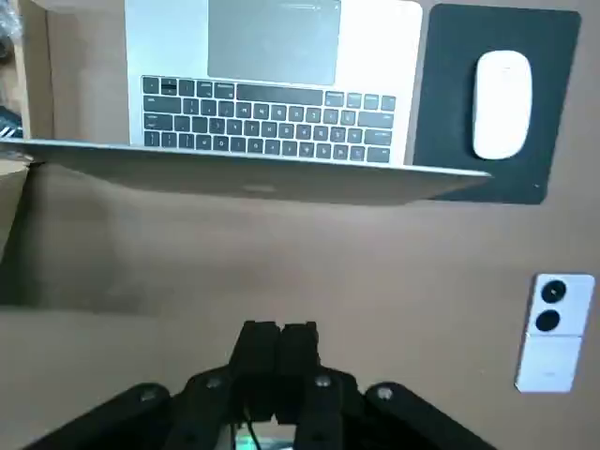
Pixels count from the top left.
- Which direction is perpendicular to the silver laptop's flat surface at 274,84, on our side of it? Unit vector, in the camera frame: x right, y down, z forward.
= (0.02, 0.21, -0.98)
